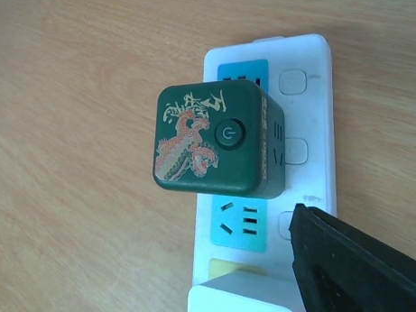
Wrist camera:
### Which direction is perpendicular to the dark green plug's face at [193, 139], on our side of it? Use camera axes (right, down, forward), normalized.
x=-0.37, y=-0.11, z=-0.92

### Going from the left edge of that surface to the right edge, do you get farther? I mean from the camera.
no

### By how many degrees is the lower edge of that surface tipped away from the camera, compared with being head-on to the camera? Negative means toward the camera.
-10

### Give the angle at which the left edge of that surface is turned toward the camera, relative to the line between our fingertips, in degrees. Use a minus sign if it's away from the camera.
-34

